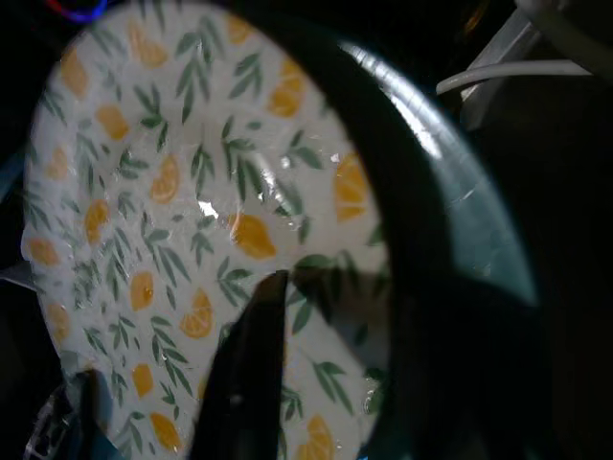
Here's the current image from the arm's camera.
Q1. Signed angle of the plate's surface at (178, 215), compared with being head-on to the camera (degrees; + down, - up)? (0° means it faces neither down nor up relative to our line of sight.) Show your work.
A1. Normal (right, down, forward): [-0.50, 0.17, -0.85]
Result: 12

